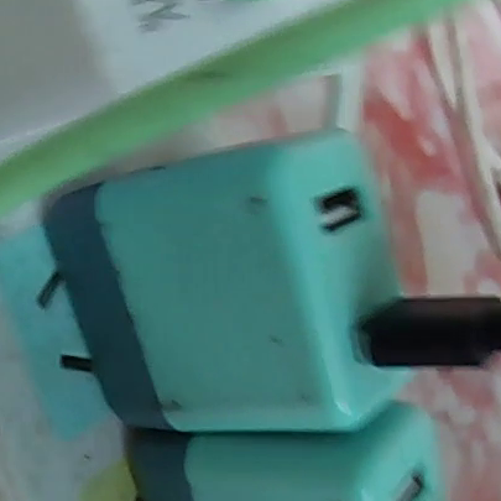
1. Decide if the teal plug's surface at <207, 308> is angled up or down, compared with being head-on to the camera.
down
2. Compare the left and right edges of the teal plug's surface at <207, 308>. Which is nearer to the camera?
right
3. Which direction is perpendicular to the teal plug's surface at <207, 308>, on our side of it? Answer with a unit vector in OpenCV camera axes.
[-0.52, 0.25, -0.82]
